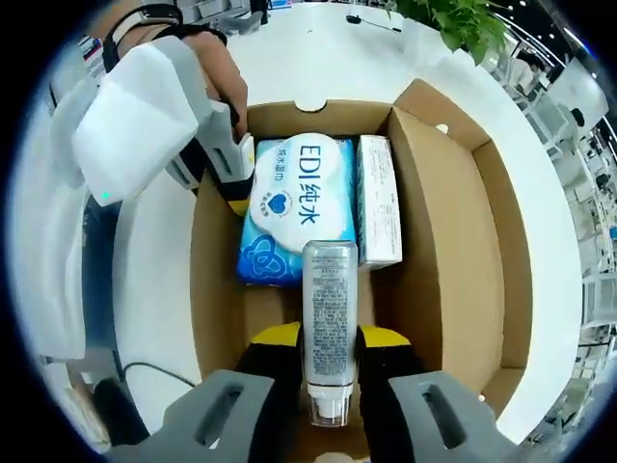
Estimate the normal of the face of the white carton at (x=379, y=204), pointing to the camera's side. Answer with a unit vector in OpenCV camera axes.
(-0.07, -0.29, -0.96)
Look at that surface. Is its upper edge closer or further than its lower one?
further
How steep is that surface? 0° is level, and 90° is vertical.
3°
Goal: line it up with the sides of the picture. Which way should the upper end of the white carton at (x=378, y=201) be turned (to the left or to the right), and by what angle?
turn it 4° right
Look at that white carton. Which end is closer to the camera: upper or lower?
lower
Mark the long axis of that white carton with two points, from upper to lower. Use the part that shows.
(x=371, y=134) and (x=380, y=268)
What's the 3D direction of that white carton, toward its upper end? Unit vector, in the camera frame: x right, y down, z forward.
(0.06, -0.96, 0.28)
